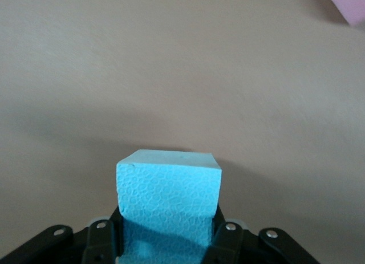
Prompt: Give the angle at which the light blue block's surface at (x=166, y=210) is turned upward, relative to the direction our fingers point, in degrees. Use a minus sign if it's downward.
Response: -1

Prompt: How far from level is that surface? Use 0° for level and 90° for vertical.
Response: 3°

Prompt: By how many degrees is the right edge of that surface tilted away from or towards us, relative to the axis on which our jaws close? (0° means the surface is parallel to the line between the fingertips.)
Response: 0°

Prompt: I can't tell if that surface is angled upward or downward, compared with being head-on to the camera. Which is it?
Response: Downward

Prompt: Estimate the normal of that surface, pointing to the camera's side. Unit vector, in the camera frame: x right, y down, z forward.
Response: [-0.01, 0.12, -0.99]

